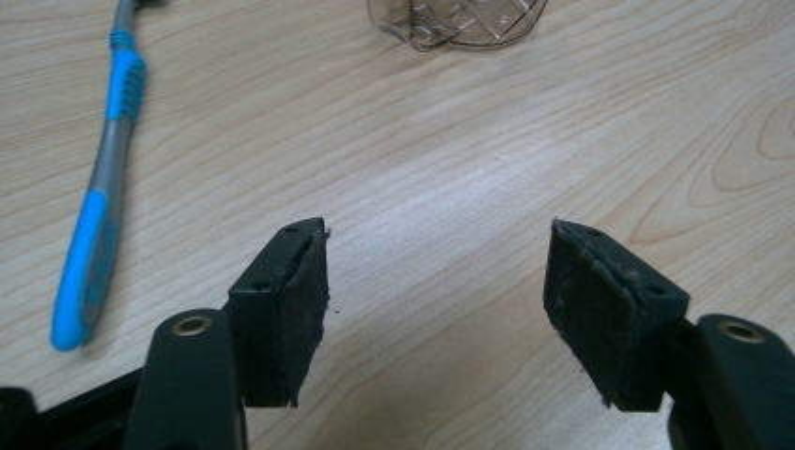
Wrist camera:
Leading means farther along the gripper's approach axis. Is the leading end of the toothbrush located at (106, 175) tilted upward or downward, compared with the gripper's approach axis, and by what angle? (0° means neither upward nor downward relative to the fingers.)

up by 43 deg

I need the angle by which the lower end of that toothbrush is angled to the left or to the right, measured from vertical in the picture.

left by 12 deg

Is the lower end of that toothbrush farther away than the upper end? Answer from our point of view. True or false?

false

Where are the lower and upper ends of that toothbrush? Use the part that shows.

(70, 349) and (142, 4)

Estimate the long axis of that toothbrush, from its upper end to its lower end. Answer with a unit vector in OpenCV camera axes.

[0.17, 0.87, -0.47]

